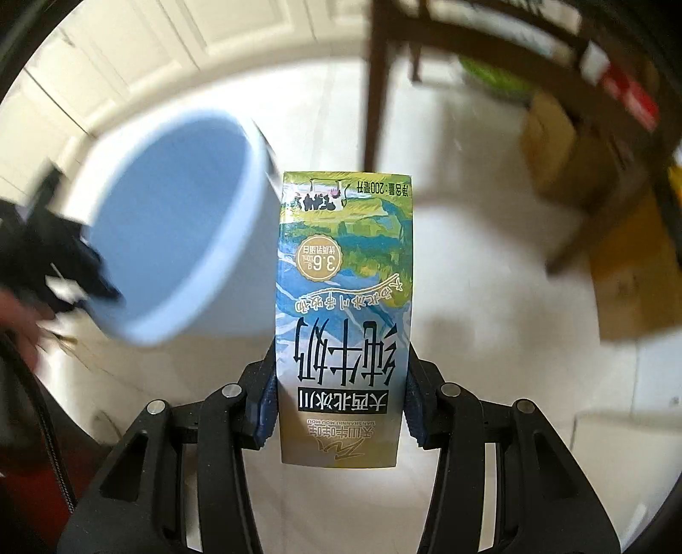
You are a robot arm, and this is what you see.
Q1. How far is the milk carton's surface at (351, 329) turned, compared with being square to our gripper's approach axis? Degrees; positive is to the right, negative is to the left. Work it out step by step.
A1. Normal (right, down, forward): (0.04, -0.03, -1.00)
Fingers: (-0.01, -0.26, 0.97)
Result: 2

